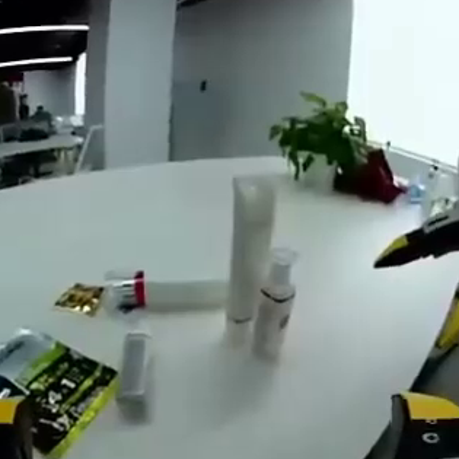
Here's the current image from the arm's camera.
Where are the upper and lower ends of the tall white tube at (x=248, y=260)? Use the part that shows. (x=258, y=176) and (x=235, y=343)
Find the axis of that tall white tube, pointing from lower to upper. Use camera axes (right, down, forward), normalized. (0.10, -0.94, -0.33)
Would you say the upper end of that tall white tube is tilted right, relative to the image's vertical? yes
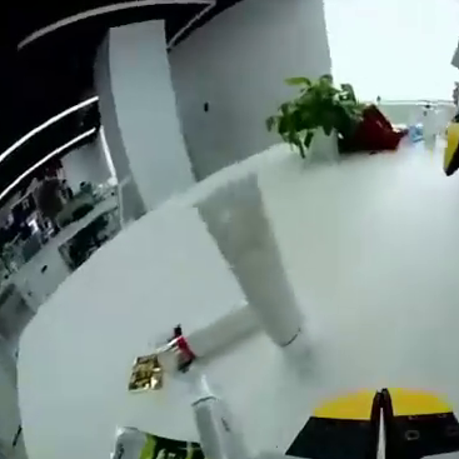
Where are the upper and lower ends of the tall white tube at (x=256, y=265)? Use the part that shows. (x=225, y=186) and (x=293, y=341)
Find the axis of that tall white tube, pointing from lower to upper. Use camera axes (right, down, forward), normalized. (-0.39, -0.86, -0.33)
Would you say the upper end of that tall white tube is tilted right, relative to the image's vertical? no
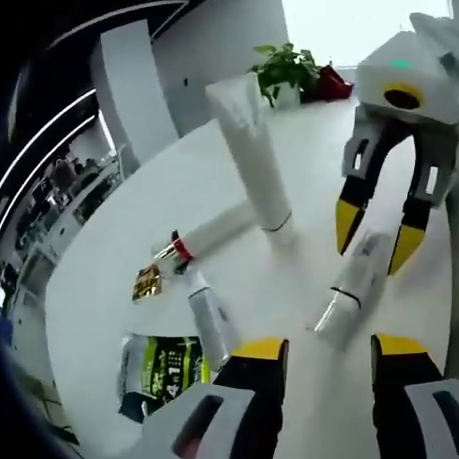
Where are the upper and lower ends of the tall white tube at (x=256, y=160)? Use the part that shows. (x=231, y=77) and (x=285, y=243)
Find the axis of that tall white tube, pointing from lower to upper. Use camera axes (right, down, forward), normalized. (-0.41, -0.73, -0.55)
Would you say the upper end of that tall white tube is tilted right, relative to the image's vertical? no
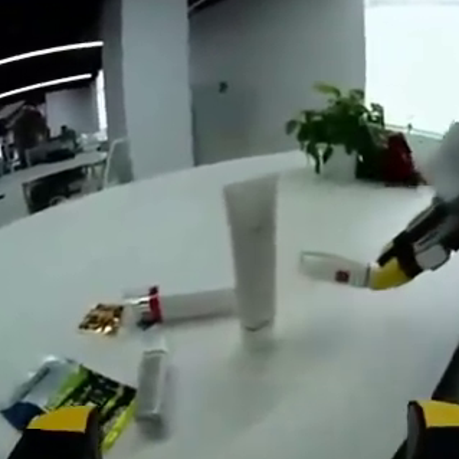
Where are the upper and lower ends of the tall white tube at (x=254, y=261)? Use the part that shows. (x=249, y=177) and (x=260, y=345)
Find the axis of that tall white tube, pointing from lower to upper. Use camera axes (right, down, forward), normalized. (-0.09, -0.93, -0.35)
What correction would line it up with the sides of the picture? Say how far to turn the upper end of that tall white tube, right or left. turn it right by 4°
